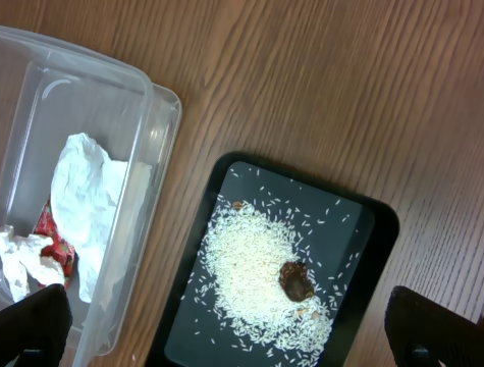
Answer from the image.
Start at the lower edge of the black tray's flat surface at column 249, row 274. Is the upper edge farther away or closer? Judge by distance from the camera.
closer

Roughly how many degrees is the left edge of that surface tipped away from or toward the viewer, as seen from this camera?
4 degrees away

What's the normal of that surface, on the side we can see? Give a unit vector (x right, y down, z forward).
x=-0.09, y=0.07, z=-0.99

